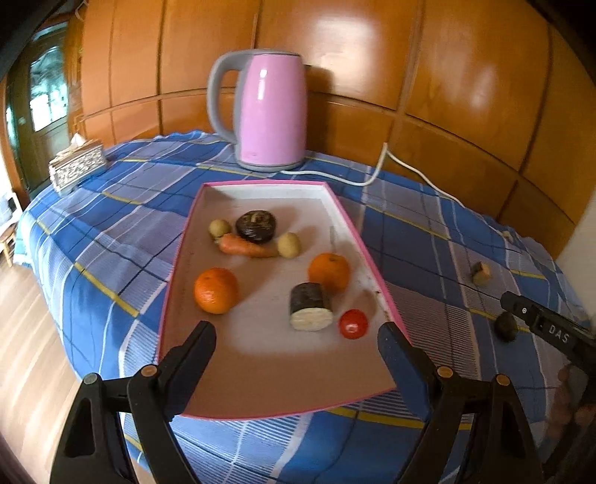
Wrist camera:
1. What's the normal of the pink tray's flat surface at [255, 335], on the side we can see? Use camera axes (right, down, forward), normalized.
x=0.11, y=-0.76, z=-0.64
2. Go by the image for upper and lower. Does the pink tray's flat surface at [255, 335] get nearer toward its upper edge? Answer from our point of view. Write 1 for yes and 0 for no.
0
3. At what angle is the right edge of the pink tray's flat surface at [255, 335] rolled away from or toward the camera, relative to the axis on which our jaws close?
5° away
